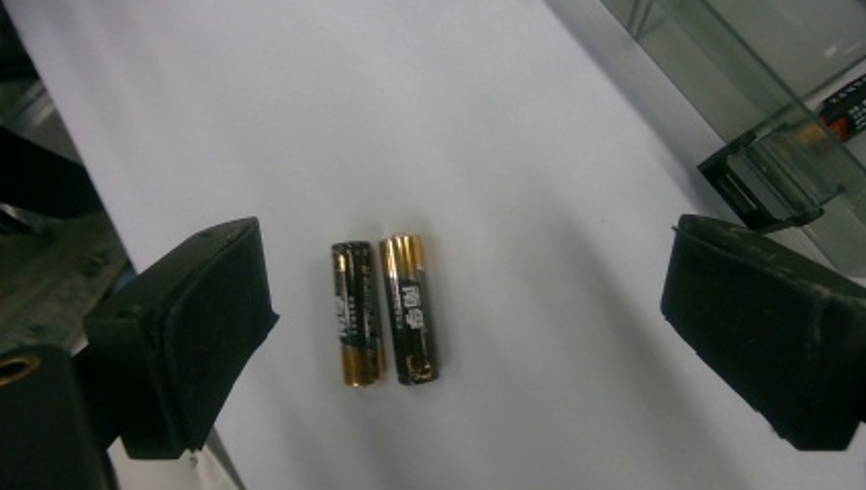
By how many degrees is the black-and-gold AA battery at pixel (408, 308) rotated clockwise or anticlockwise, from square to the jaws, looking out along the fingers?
Anticlockwise by 8°.
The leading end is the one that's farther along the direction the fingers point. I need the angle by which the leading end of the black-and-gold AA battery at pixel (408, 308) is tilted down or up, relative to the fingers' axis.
Up by 66°.
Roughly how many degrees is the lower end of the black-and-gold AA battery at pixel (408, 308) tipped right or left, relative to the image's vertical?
Right by 6°.
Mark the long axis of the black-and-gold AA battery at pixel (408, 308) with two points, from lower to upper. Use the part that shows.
(416, 383) and (400, 235)
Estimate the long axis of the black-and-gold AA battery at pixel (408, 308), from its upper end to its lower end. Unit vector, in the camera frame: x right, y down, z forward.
(0.12, 0.99, -0.10)
